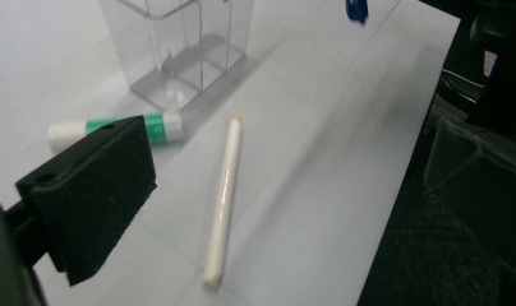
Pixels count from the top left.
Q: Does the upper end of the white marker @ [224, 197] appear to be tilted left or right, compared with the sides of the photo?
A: Right
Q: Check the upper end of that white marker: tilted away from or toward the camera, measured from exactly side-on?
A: Away
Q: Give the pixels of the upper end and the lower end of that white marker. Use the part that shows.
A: [237, 116] and [211, 286]
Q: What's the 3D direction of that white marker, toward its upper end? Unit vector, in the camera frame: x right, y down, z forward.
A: x=0.08, y=-0.83, z=0.55
